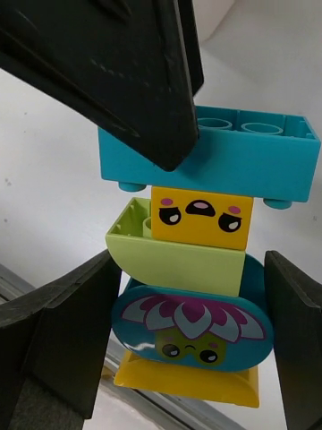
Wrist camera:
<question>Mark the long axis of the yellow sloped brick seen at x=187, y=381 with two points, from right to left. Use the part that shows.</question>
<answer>x=260, y=393 and x=115, y=369</answer>
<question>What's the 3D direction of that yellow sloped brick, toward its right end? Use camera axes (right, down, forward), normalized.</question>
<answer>x=0.97, y=0.12, z=-0.21</answer>
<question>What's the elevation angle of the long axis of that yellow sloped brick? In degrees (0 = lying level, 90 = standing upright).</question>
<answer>9°</answer>
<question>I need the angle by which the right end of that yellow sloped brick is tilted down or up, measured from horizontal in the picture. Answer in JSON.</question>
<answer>{"direction": "down", "degrees": 9}</answer>
